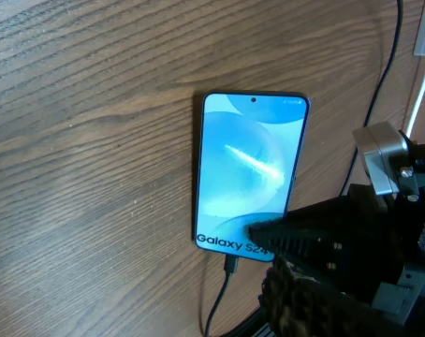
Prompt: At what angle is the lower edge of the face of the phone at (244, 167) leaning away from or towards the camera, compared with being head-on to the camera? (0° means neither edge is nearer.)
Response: 26° away

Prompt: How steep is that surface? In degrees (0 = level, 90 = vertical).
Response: 52°

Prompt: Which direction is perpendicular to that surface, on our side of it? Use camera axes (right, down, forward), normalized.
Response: [-0.11, 0.44, -0.89]

